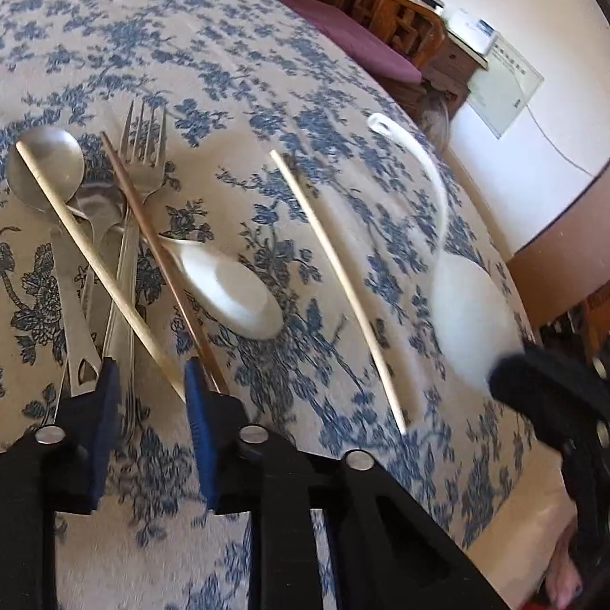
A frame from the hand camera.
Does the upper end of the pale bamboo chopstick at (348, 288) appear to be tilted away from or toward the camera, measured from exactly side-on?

away from the camera

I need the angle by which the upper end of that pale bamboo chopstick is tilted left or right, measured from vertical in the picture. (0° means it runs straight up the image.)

25° left

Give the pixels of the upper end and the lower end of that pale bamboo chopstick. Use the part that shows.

(271, 151) and (403, 435)

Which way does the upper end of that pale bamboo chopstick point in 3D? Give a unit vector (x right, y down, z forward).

x=-0.40, y=-0.89, z=0.21

